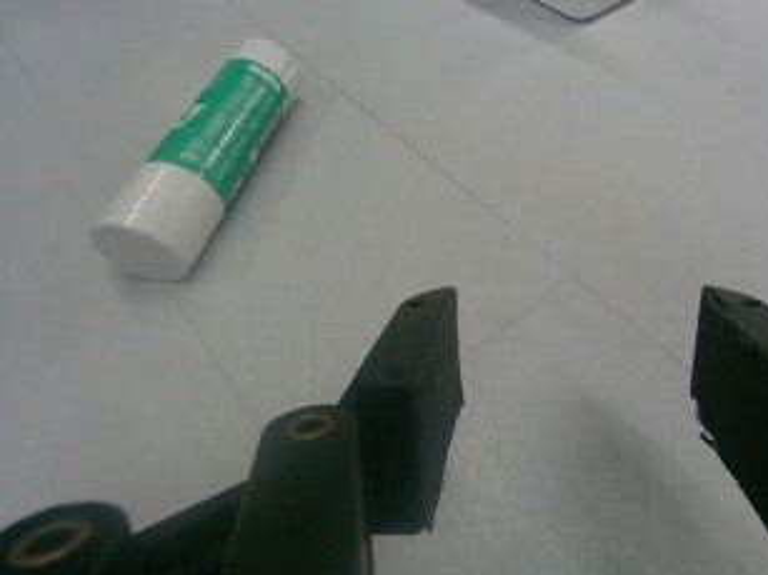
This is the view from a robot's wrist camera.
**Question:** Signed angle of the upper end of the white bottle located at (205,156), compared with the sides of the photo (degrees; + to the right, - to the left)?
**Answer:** 36

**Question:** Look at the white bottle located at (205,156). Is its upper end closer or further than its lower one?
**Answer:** Further

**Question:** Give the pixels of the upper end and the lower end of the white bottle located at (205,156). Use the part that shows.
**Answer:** (283,48) and (123,271)

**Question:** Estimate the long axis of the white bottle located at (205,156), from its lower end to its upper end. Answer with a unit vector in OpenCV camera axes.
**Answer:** [0.28, -0.80, 0.53]

